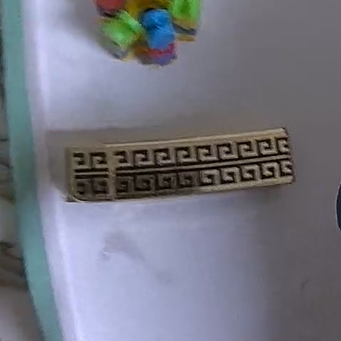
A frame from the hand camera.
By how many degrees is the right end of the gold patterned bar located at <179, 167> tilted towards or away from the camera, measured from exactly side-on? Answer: 6° away from the camera
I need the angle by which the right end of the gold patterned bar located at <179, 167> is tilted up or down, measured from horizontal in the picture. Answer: 5° up
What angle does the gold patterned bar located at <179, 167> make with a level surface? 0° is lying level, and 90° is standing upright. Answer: 0°
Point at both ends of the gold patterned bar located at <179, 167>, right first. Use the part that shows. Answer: <292, 154> and <65, 174>
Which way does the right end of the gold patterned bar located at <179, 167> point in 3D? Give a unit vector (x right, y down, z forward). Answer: x=0.99, y=-0.08, z=0.08
